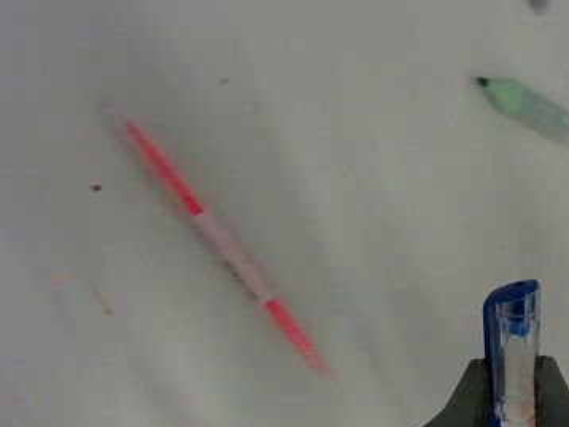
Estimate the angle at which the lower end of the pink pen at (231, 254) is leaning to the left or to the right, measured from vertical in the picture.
to the right by 39 degrees
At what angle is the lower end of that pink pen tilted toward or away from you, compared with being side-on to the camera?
away from me by 7 degrees
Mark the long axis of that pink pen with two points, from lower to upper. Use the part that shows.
(326, 372) and (123, 118)
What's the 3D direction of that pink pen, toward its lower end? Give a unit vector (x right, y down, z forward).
(0.57, 0.82, 0.10)
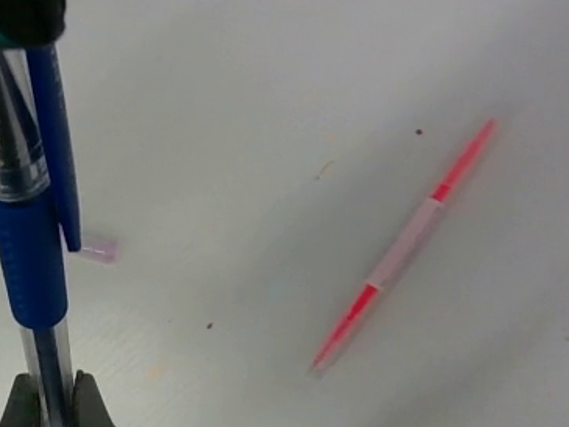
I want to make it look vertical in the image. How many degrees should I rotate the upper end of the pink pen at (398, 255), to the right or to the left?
turn it to the left by 36 degrees
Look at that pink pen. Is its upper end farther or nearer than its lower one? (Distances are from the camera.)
farther
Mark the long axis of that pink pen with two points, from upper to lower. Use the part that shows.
(495, 120) and (314, 371)
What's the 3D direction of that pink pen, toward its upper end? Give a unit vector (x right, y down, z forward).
(0.54, -0.82, 0.20)
